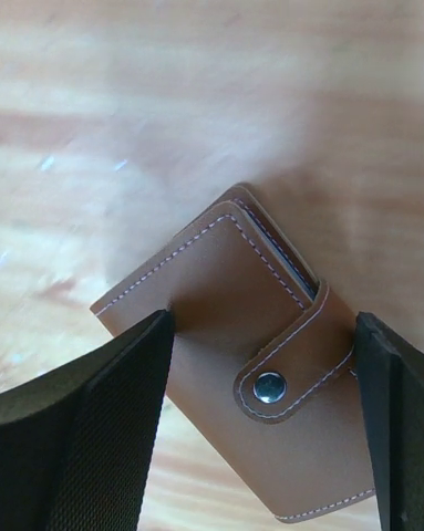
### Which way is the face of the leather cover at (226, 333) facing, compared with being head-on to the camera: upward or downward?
Downward

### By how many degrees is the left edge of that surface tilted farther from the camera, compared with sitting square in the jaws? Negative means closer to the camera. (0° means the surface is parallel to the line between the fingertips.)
8

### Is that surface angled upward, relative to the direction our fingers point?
Yes

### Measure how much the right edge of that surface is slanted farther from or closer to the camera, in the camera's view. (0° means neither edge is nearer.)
15 degrees closer to the camera

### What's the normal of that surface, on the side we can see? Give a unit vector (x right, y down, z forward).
[-0.28, 0.23, -0.93]

